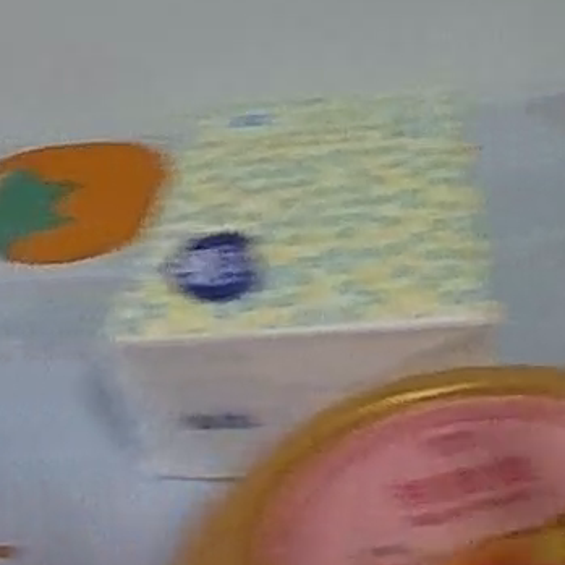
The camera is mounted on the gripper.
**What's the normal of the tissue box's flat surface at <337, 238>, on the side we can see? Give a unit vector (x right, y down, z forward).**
(-0.15, -0.80, -0.59)

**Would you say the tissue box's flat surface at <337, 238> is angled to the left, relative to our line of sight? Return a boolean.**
True

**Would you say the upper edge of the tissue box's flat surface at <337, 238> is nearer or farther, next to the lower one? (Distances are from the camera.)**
Farther.

